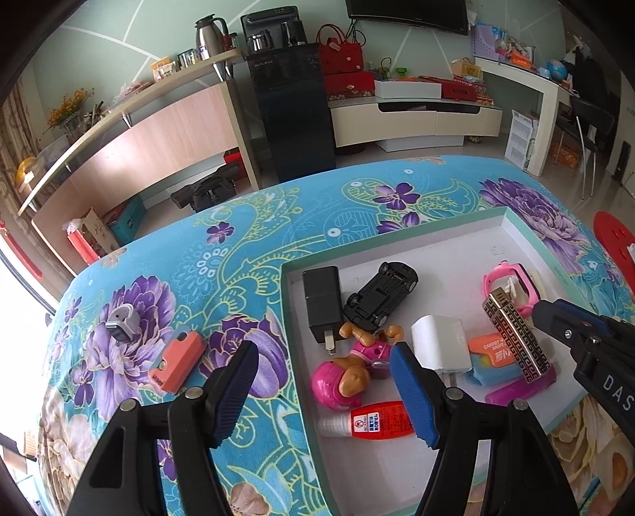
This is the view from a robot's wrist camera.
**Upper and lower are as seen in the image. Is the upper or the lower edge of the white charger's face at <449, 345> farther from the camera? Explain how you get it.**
Normal (right, down, forward): (0.05, -0.65, -0.76)
Result: the upper edge

